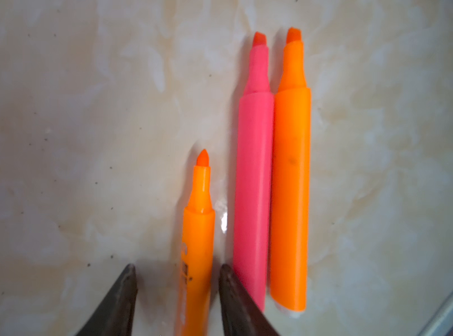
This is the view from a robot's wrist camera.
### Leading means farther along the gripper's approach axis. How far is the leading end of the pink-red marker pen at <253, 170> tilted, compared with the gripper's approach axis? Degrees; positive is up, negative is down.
68

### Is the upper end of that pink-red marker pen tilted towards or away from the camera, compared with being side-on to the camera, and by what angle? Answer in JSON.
{"direction": "towards", "degrees": 7}

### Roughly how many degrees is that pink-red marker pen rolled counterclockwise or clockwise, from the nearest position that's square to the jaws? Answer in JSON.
{"direction": "none", "degrees": 0}

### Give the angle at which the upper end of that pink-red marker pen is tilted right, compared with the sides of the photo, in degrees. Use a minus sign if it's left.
2

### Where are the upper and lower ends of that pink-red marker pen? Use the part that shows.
<258, 32> and <248, 307>

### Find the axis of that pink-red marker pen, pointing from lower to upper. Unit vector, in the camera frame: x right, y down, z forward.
[0.02, -1.00, -0.08]

